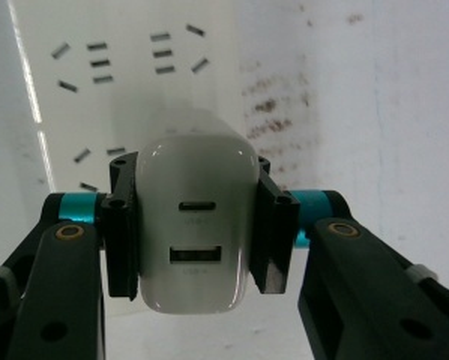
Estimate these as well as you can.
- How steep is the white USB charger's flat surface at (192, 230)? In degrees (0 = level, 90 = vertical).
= 8°.
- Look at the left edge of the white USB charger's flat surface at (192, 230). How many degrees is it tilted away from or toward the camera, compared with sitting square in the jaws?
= Away from the camera by 2°.
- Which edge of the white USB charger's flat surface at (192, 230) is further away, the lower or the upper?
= The lower edge.
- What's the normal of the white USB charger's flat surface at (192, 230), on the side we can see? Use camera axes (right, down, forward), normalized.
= (0.18, 0.28, -0.94)
